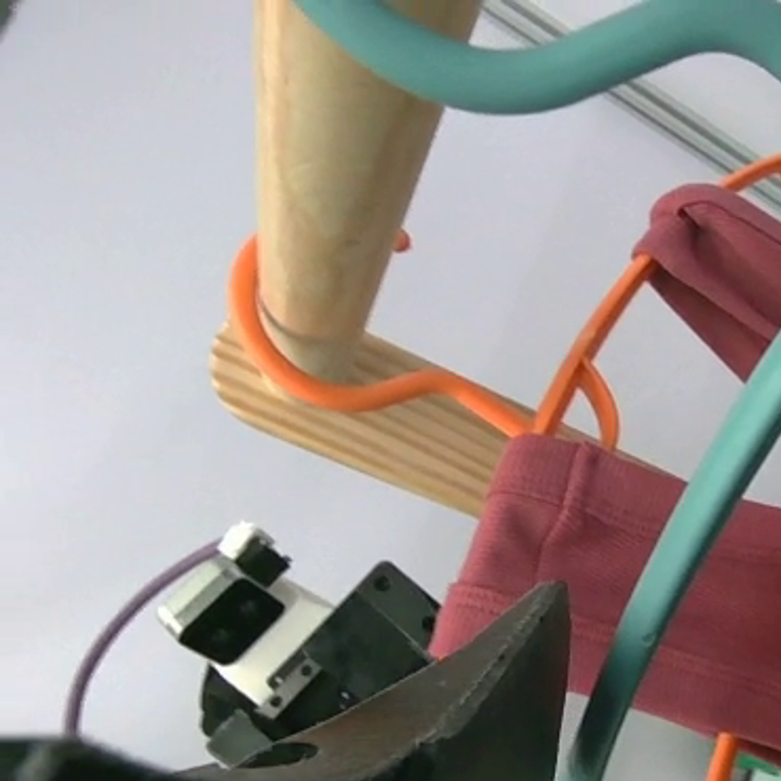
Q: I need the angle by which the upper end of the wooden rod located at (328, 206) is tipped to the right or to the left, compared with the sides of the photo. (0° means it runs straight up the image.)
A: 6° to the right.
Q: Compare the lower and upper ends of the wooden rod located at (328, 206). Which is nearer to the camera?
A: The upper end.
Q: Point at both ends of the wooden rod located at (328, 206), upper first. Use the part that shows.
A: (347, 16) and (311, 378)
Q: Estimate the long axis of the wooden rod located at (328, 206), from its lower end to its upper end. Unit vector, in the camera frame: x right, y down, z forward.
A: x=0.11, y=-0.25, z=-0.96
